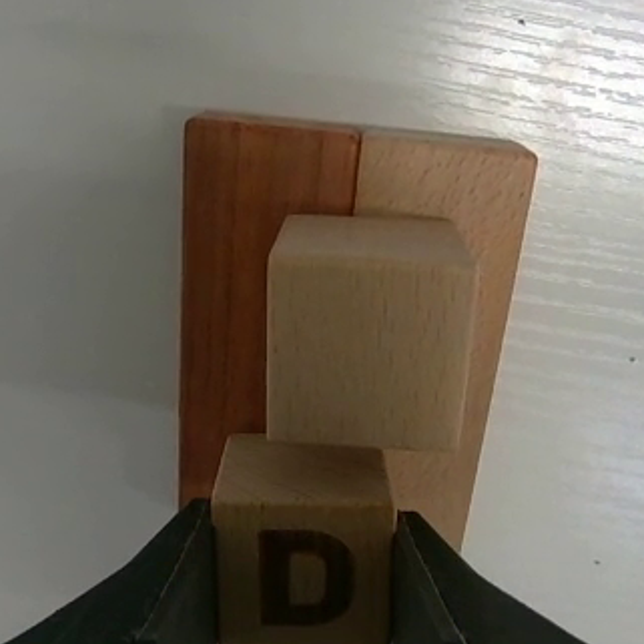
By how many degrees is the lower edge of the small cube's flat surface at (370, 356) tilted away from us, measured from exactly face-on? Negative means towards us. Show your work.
Normal (right, down, forward): x=-0.03, y=0.30, z=-0.95
Result: 20
